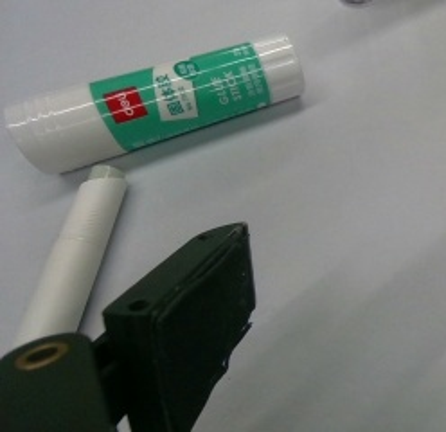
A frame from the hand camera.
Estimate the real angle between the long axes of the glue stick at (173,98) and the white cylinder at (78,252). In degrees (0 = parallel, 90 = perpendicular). 59 deg.
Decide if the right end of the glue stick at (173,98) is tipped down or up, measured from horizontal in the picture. Up.
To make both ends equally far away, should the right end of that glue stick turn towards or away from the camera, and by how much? Turn it 3 deg away from the camera.
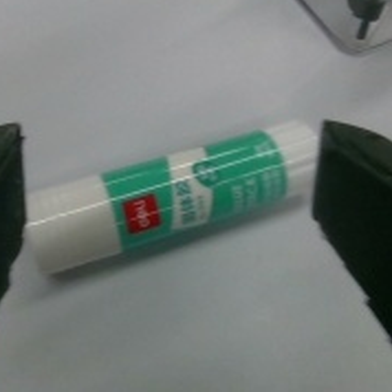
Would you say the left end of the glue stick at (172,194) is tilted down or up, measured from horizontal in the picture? Down.
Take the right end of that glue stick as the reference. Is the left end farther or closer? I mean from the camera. Closer.
